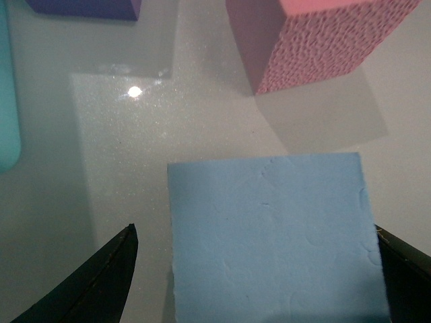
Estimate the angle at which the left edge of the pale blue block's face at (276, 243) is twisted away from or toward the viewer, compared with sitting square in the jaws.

toward by 1 deg

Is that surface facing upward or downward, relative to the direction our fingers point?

up

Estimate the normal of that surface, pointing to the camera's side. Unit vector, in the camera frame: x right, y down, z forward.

[0.04, -0.25, -0.97]

